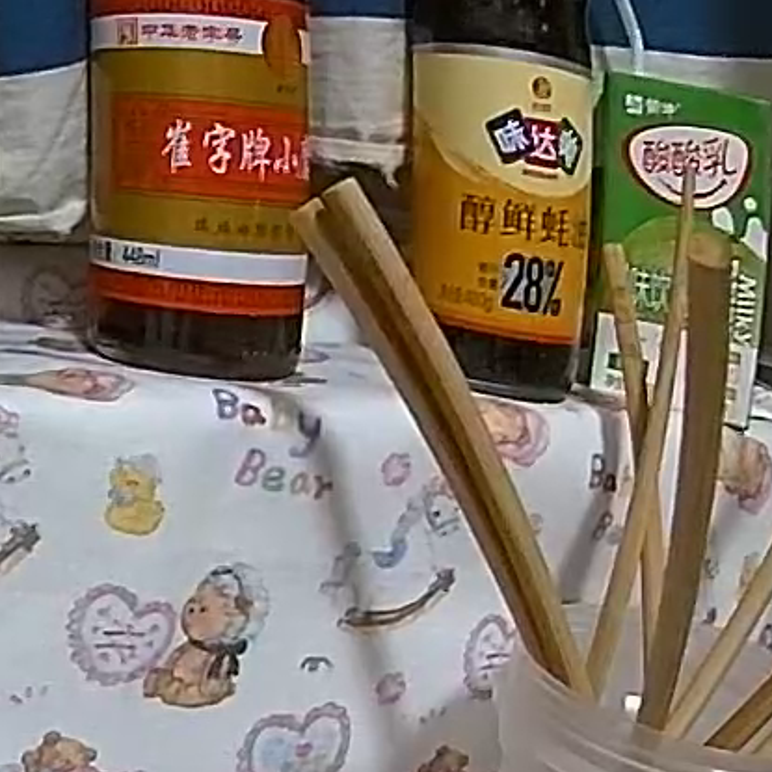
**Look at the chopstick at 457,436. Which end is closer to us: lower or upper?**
the upper end

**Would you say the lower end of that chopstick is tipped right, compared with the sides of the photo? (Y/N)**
Y

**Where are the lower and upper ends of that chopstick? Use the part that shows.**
569,689 and 317,196

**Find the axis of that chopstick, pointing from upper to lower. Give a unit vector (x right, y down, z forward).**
(0.50, 0.84, 0.23)

